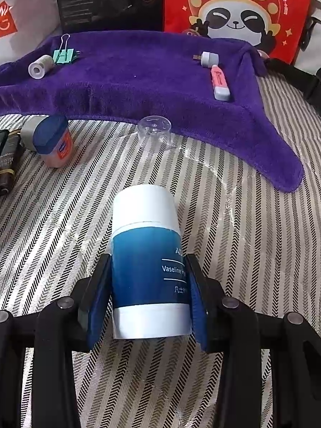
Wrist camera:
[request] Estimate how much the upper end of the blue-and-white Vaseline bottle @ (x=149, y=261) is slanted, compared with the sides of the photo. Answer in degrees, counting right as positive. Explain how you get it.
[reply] Ends: upper (x=145, y=184); lower (x=153, y=337)
Result: -3
